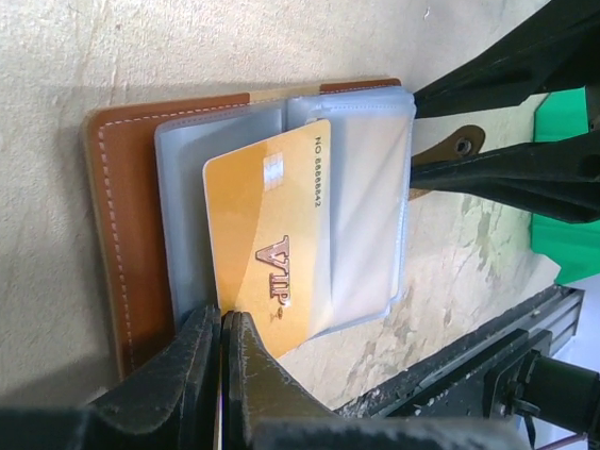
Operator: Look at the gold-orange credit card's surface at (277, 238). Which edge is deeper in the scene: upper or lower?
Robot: lower
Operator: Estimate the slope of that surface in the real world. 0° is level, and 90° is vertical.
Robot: 6 degrees
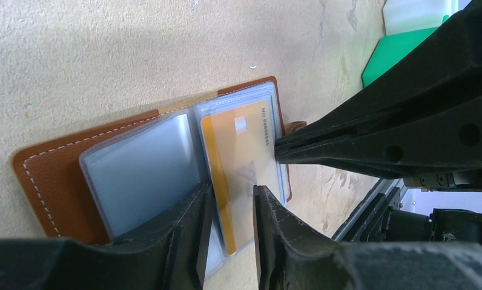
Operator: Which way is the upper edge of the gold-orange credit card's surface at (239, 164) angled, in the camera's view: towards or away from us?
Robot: towards
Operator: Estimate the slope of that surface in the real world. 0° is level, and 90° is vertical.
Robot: 3 degrees
